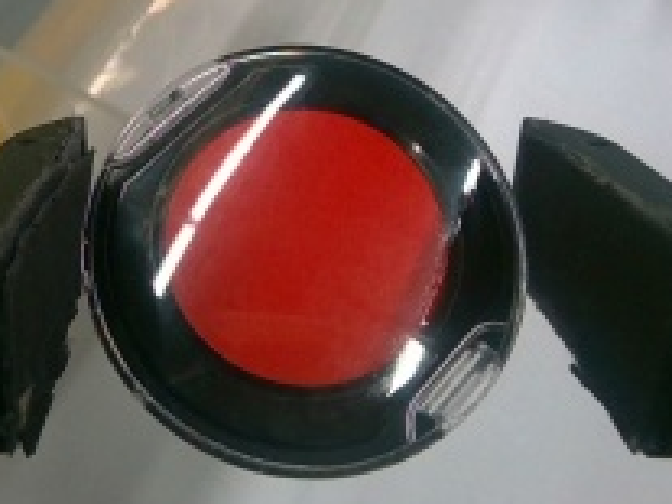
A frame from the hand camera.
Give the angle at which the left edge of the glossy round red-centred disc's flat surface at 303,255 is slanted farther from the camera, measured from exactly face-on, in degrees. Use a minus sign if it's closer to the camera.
-5

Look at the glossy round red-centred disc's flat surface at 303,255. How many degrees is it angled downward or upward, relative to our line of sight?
up by 8 degrees

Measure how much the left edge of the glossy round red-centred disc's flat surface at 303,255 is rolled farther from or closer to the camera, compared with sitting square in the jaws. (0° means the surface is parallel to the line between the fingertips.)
0 degrees

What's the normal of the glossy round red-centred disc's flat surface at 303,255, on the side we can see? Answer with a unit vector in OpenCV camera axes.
[0.12, -0.14, -0.98]

